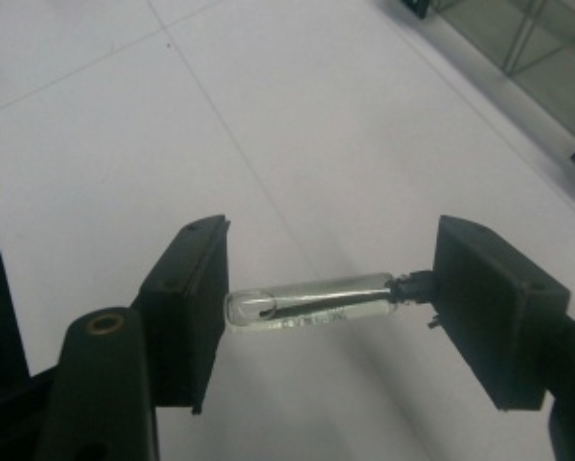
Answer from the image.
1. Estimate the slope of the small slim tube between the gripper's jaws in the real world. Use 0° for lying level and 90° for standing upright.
5 deg
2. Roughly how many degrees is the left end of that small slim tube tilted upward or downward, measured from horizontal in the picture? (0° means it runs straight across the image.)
Down by 6 deg
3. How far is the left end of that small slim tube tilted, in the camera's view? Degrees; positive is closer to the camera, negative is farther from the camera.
2
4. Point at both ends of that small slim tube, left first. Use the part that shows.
(225, 314) and (396, 295)
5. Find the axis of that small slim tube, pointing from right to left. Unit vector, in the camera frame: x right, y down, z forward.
[-0.99, 0.11, 0.00]
